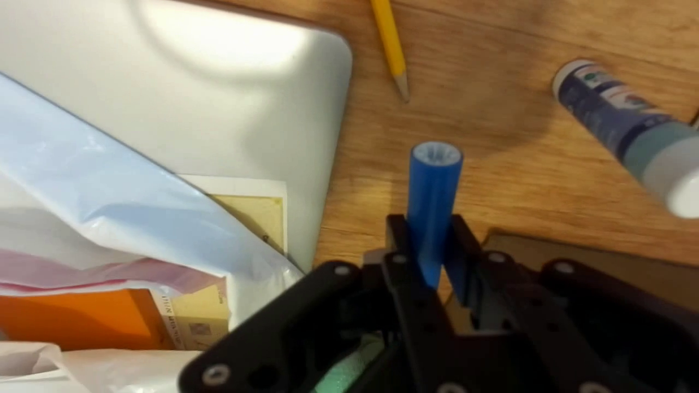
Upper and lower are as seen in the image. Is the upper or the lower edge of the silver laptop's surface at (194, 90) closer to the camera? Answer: the upper edge
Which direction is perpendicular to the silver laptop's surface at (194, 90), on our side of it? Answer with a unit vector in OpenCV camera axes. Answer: x=0.04, y=0.57, z=-0.82
